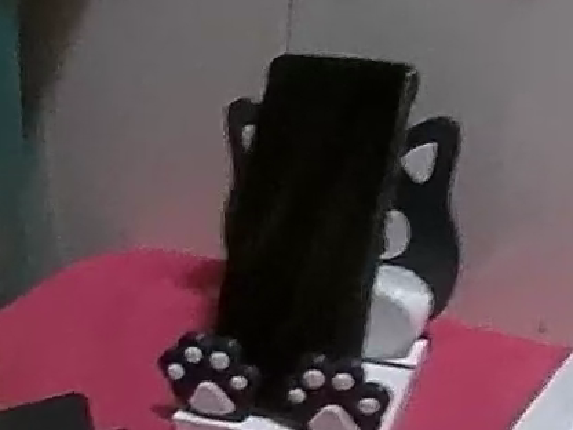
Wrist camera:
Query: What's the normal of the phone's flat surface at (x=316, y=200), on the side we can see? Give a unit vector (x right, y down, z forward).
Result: x=-0.36, y=-0.21, z=-0.91
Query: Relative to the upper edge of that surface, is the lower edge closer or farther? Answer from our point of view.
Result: Closer
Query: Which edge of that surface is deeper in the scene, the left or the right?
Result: Left
